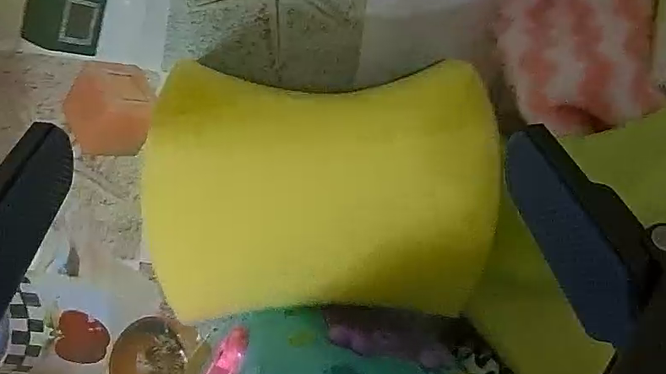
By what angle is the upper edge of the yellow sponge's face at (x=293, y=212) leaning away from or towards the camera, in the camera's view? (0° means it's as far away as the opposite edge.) 23° towards the camera
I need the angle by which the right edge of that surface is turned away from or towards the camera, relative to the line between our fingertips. 0°
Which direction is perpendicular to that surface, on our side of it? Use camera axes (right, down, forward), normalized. x=0.10, y=0.34, z=-0.94
